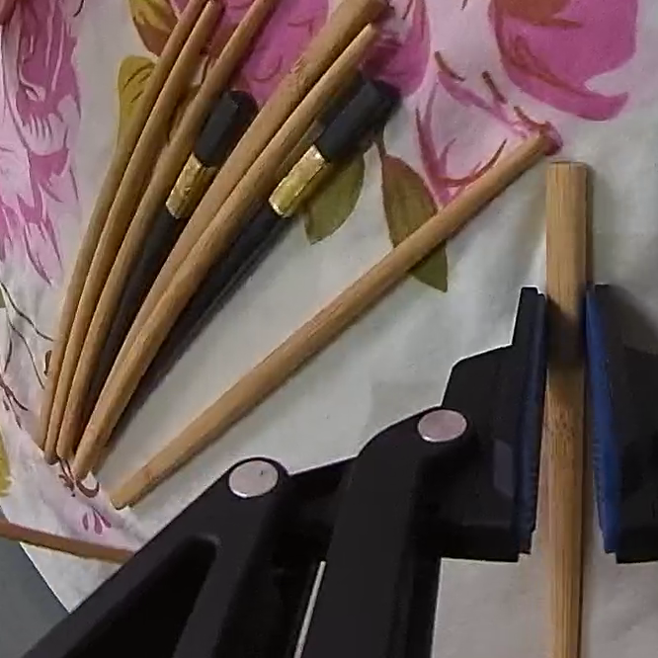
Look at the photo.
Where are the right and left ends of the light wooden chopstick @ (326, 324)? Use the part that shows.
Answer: (545, 138) and (116, 508)
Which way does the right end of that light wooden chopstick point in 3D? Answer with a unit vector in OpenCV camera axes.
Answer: (0.59, -0.50, -0.63)
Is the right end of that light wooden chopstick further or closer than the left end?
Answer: Closer.
